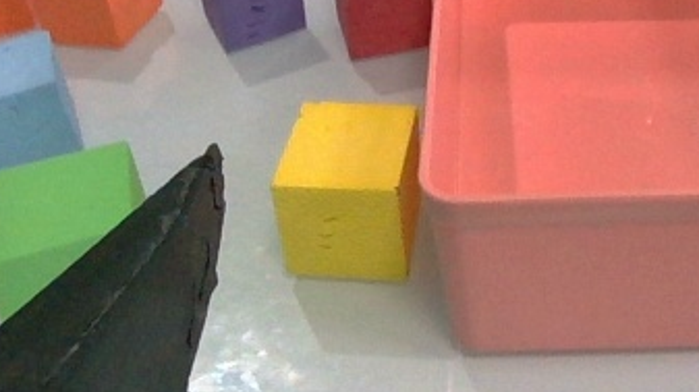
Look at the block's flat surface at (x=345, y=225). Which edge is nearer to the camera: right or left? right
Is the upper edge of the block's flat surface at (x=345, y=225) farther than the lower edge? nope
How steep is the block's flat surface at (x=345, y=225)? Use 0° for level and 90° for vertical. 90 deg
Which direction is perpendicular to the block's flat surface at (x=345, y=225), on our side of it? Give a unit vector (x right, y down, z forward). x=-0.22, y=0.71, z=-0.67
